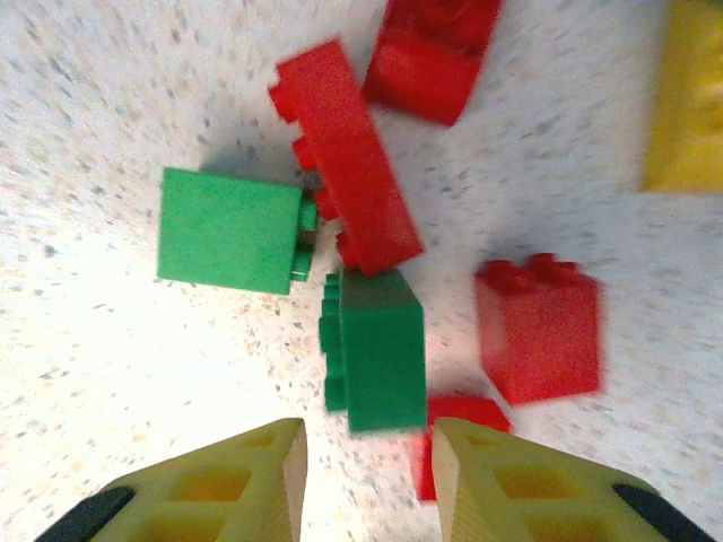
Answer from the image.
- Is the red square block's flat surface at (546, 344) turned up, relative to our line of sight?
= no
